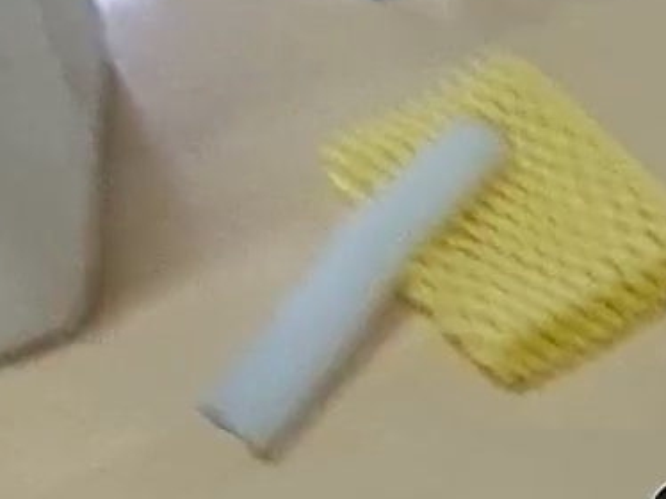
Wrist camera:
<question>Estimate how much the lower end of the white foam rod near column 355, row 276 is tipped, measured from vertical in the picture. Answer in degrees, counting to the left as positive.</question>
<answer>38</answer>
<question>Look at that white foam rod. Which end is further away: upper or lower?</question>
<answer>upper</answer>
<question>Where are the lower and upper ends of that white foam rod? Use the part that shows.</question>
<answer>column 232, row 438 and column 483, row 118</answer>
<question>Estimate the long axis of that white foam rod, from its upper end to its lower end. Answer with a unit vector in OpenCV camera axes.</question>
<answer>x=-0.61, y=0.71, z=-0.35</answer>
